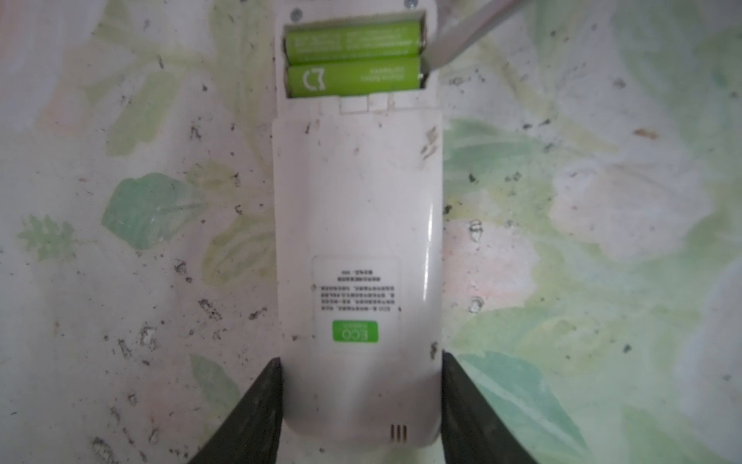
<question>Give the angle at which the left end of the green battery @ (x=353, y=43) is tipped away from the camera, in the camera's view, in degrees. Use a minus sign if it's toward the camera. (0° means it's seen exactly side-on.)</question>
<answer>7</answer>
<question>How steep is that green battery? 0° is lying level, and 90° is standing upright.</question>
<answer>3 degrees.</answer>
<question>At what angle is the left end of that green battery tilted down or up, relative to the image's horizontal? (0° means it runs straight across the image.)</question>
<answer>Down by 6 degrees.</answer>
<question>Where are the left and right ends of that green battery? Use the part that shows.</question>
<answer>(x=285, y=50) and (x=421, y=36)</answer>
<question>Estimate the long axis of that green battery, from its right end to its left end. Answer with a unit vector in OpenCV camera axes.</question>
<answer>(-1.00, 0.01, 0.09)</answer>
